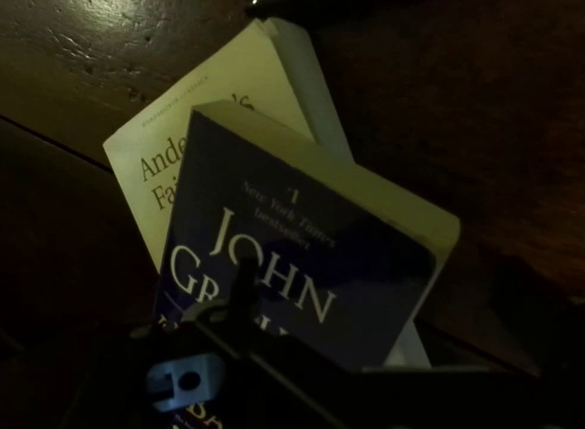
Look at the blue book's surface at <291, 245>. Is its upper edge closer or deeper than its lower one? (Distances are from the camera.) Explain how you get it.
Normal (right, down, forward): (-0.53, 0.23, -0.81)
Result: closer
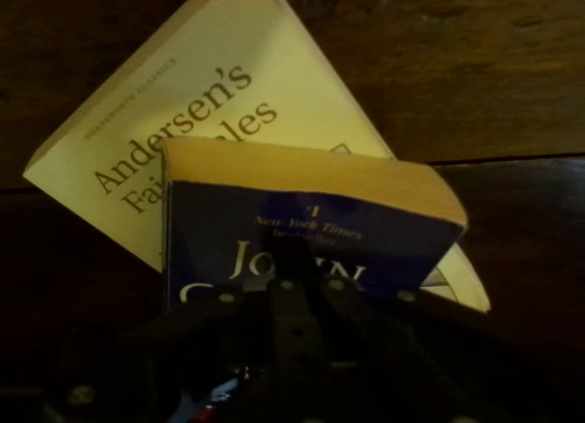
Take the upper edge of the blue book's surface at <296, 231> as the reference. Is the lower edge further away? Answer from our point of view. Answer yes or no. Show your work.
Normal (right, down, forward): (0.06, 0.62, -0.78)
Result: yes
